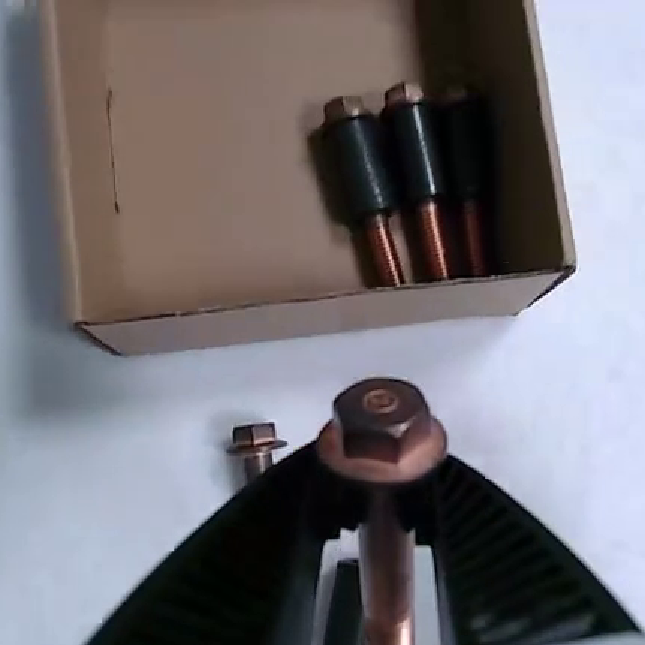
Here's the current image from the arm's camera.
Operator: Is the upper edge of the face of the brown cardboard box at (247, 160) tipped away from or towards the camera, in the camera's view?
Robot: Away.
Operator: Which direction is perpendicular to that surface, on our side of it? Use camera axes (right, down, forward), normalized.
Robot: x=0.01, y=-0.25, z=-0.97
